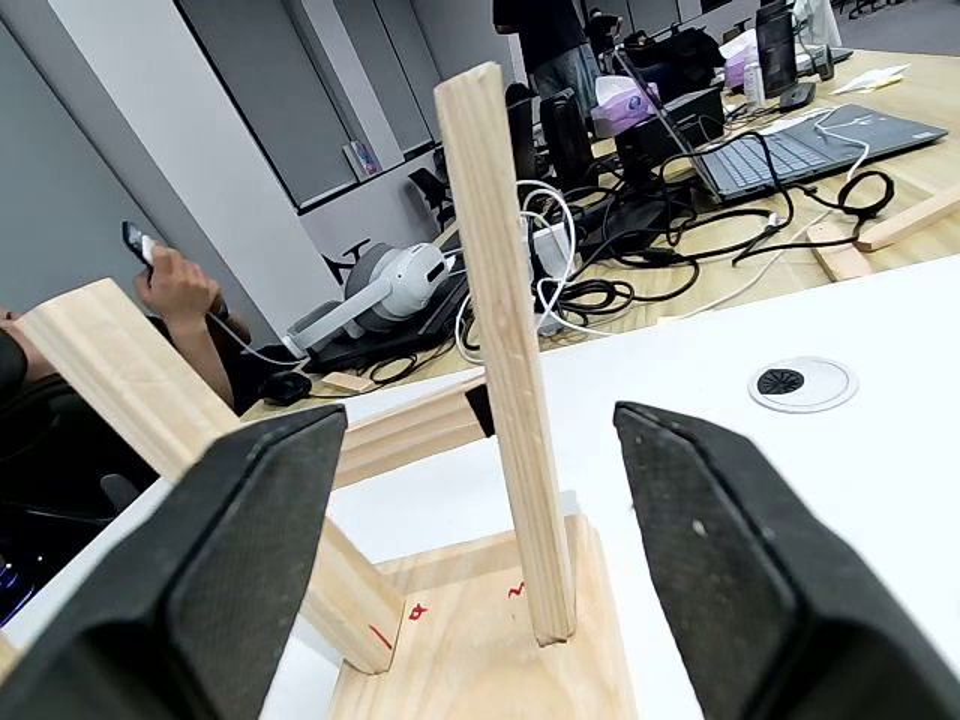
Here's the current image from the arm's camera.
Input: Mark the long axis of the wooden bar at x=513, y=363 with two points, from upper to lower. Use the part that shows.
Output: x=465, y=68 and x=559, y=642
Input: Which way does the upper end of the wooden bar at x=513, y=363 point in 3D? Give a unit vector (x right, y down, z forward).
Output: (-0.18, -0.95, -0.27)
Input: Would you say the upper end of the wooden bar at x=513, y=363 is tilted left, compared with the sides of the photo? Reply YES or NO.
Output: YES
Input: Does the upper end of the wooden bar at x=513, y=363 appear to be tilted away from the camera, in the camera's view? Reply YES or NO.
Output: NO
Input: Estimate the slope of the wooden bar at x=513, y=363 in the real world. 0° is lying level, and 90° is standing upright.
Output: 74 deg.
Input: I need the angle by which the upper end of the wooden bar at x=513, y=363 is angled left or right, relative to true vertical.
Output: Right by 14 deg.
